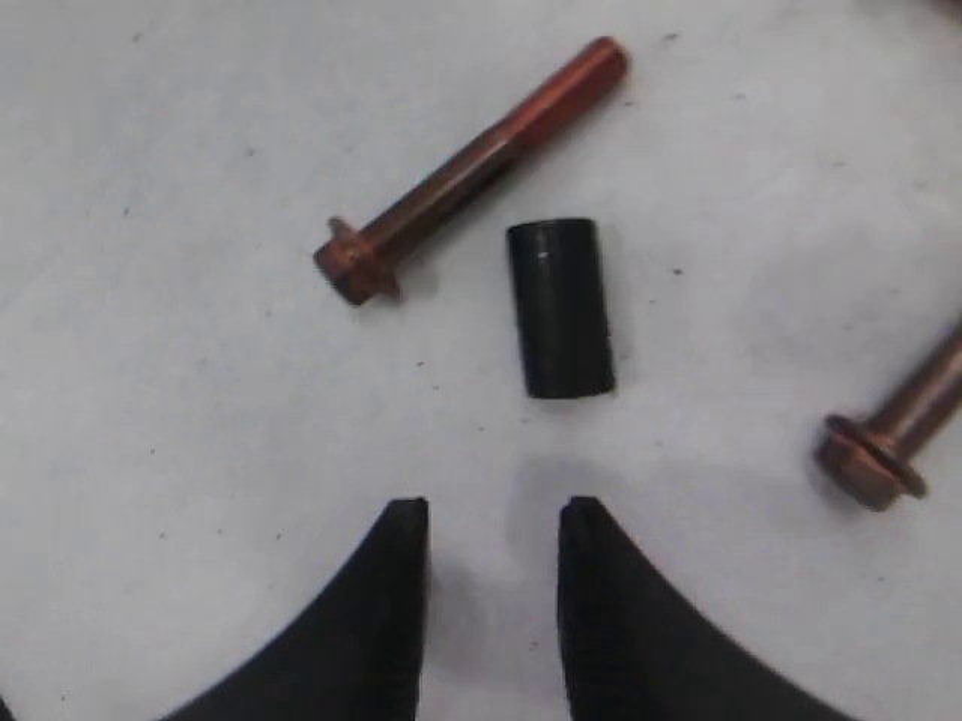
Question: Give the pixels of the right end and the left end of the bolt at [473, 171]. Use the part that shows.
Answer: [621, 49] and [333, 284]

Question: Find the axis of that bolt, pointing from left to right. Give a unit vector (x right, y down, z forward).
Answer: (0.78, -0.62, -0.09)

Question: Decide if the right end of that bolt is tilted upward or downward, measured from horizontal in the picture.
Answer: upward

